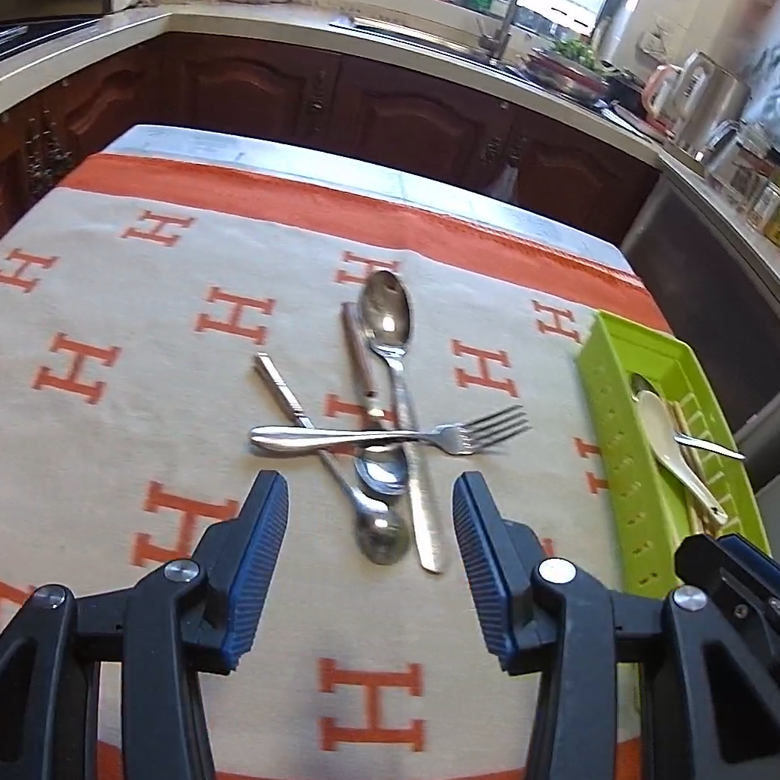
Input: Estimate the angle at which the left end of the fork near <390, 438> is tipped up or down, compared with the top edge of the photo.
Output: 2° down.
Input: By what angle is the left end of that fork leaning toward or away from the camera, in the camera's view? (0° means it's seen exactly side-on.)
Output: 26° toward.
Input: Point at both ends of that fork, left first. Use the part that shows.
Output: <249, 440> and <530, 432>
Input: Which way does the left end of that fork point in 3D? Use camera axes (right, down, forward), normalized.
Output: [-0.92, -0.02, -0.40]
